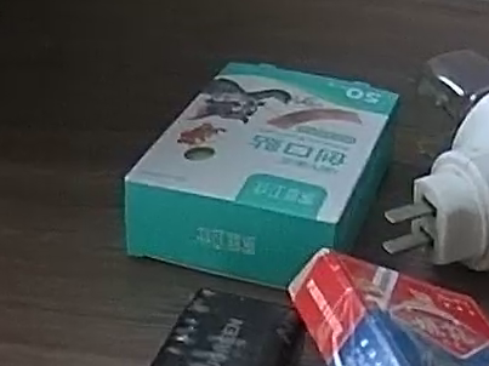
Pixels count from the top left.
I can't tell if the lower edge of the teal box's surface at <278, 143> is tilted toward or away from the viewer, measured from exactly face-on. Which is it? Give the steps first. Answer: Normal (right, down, forward): (0.04, -0.84, -0.53)
Result: Toward
